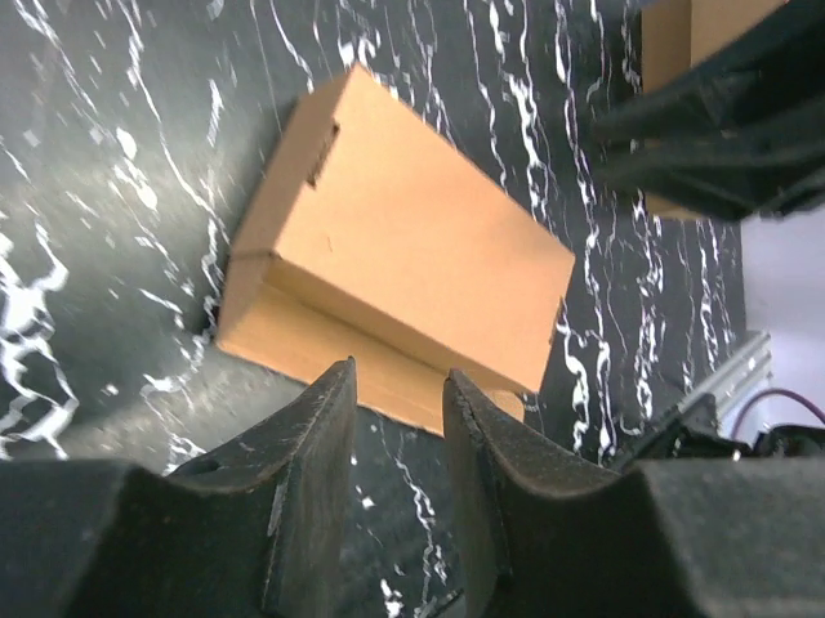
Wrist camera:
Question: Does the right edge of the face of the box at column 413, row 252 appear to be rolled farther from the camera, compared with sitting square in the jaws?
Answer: Yep

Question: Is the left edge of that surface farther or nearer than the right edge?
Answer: Nearer

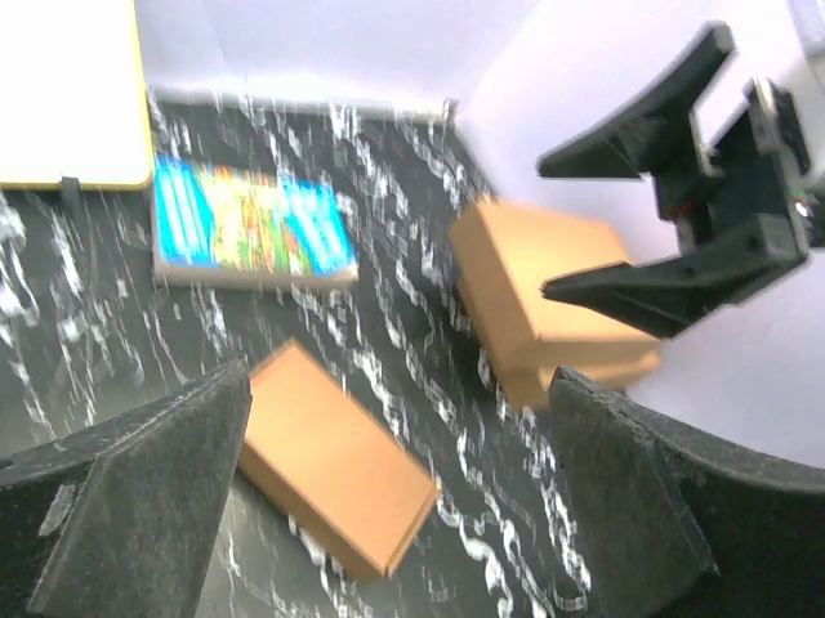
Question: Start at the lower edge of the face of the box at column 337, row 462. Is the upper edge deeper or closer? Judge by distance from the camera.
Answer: Deeper

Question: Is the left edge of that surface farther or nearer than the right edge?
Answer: Nearer

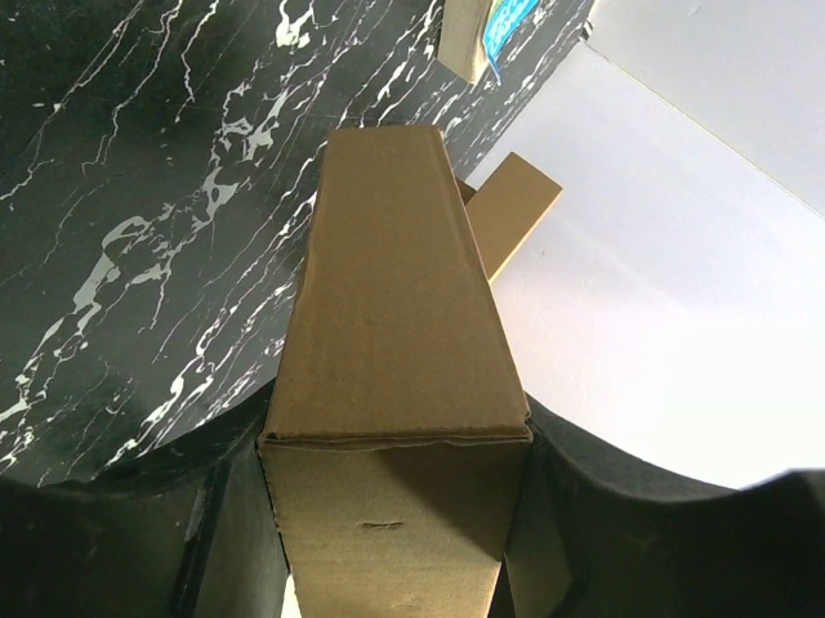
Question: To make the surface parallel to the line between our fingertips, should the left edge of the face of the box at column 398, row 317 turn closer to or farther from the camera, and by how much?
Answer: Turn it farther from the camera by 2 degrees

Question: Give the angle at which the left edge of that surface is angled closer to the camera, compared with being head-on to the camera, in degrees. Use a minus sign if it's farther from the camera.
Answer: 2

